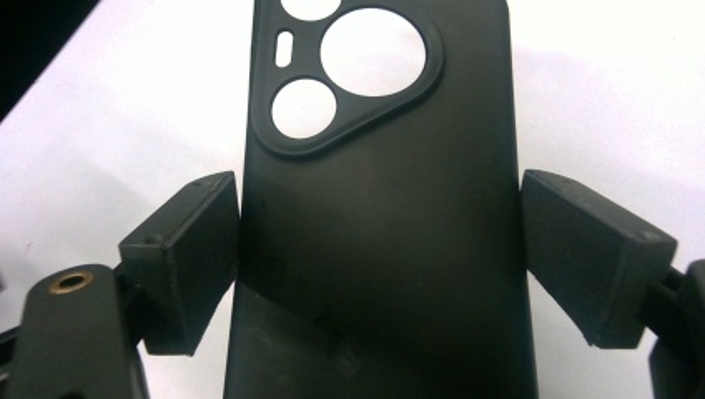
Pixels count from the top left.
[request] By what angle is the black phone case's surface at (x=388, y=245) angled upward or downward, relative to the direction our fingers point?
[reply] 30 deg up
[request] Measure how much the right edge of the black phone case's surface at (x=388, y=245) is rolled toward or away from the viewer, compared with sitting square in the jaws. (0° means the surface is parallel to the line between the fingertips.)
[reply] 2 deg toward
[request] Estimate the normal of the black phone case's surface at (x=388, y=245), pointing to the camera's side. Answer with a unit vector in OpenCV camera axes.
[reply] (-0.03, -0.21, -0.98)
